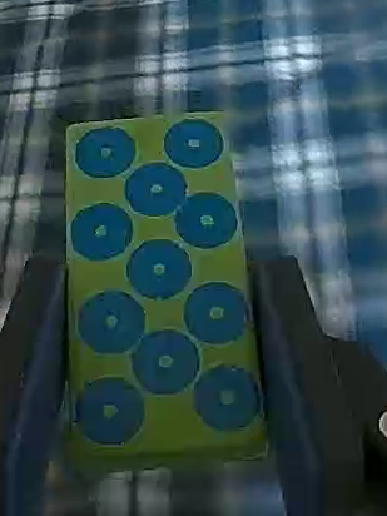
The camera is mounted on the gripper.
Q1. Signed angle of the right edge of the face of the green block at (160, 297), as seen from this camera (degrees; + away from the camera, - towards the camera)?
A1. -3

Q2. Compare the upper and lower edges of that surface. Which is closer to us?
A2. Lower.

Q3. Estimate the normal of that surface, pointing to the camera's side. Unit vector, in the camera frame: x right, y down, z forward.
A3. [-0.01, -0.42, -0.91]

